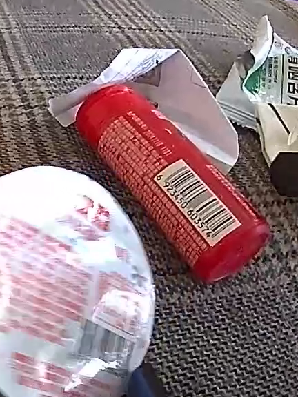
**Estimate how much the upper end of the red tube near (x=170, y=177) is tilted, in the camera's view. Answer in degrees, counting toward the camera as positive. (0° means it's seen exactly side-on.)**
-30

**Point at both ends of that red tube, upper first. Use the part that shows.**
(x=91, y=93) and (x=243, y=267)

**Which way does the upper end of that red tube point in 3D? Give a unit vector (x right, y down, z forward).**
x=-0.56, y=-0.69, z=0.46

